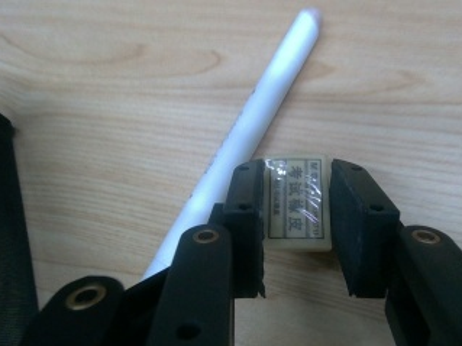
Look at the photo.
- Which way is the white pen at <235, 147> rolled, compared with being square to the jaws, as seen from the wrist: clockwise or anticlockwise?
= Clockwise
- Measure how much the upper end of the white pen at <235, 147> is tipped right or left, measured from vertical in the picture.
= Right by 32 deg
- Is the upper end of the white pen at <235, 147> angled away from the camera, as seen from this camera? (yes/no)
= Yes
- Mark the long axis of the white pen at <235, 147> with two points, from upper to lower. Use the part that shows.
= <321, 12> and <151, 281>
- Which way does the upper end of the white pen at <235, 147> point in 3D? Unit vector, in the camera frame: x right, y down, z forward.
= (0.52, -0.83, 0.19)
